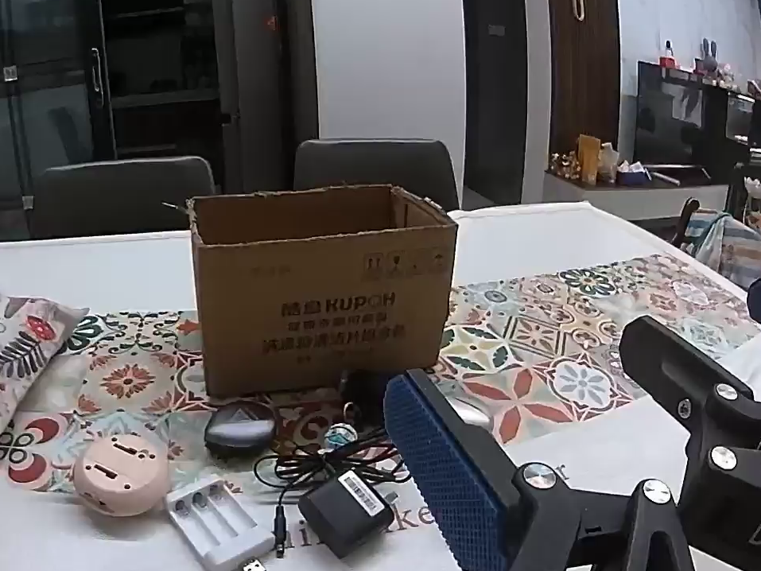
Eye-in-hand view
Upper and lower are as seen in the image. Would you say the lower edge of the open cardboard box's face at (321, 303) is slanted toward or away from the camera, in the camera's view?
Away.
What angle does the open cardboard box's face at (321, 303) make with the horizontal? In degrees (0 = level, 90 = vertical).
89°.
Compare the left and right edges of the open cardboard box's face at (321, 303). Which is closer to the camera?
Left.
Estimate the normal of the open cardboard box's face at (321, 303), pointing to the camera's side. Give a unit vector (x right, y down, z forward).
x=0.37, y=0.43, z=-0.82
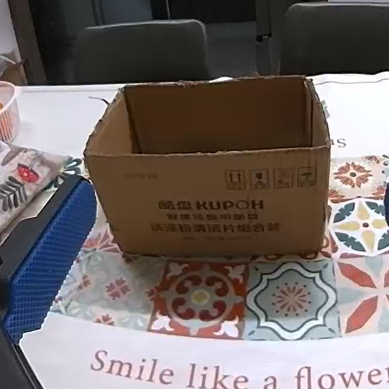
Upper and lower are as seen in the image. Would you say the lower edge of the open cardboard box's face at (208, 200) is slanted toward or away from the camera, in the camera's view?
Away.
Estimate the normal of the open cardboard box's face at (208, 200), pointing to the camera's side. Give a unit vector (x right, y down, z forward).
x=-0.14, y=0.69, z=-0.71
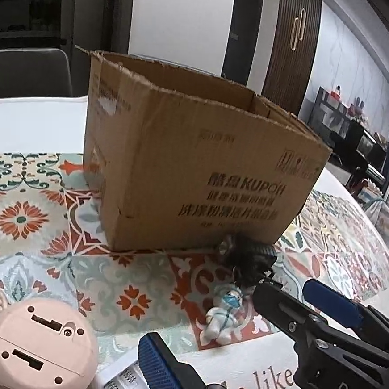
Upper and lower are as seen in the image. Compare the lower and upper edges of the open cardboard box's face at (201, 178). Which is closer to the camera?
Upper.
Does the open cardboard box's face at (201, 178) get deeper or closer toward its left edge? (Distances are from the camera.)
Closer.
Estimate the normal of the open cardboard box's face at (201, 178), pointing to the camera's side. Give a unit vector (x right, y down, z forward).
x=0.41, y=0.63, z=-0.66
